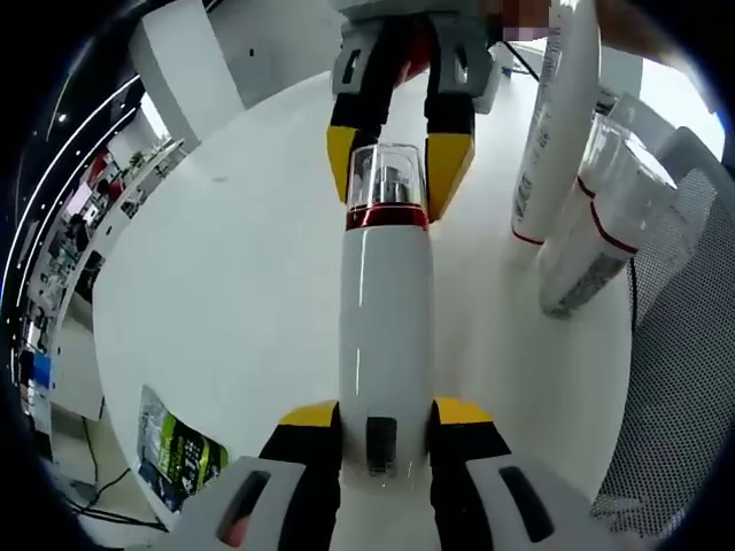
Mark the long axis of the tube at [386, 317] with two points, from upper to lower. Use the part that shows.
[393, 145] and [376, 488]
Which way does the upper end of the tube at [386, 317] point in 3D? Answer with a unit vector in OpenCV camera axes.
x=0.06, y=-0.96, z=0.26
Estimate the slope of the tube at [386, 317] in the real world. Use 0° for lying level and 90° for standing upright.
17°
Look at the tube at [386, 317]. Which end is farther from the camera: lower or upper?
upper
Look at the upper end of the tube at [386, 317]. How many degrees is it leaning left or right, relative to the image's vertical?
3° right
